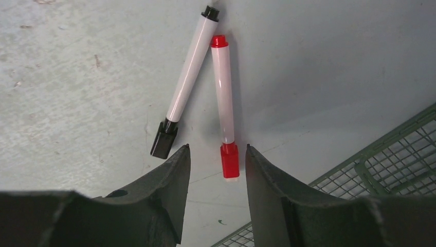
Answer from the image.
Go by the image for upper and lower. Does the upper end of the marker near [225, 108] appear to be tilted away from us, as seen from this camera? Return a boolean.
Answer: False
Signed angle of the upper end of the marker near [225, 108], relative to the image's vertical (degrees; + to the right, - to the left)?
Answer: -4
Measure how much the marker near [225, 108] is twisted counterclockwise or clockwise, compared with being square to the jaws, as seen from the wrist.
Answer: CCW by 5 degrees.
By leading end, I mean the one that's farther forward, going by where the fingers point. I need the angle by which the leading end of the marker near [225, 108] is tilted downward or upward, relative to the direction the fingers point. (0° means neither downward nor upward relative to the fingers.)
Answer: Up by 72 degrees.
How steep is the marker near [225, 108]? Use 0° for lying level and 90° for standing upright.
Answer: 2 degrees.
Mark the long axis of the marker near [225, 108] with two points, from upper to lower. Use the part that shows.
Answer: [220, 35] and [231, 178]
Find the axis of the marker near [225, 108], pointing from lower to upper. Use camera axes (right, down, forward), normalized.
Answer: [-0.09, -0.83, -0.55]
